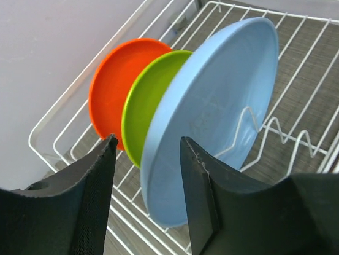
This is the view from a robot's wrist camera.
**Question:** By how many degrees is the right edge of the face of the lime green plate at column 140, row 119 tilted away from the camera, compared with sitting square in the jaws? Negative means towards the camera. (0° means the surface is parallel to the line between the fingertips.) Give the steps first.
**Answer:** Normal (right, down, forward): x=0.72, y=0.27, z=-0.64
Line between the fingertips: x=1.00, y=0.00, z=0.07
Result: 42

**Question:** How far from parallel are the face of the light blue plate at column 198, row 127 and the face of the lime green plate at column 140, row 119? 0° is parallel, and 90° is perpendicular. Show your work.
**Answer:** Normal (right, down, forward): x=0.78, y=0.38, z=-0.51
Other normal: x=0.72, y=0.27, z=-0.64
Result: 10 deg.

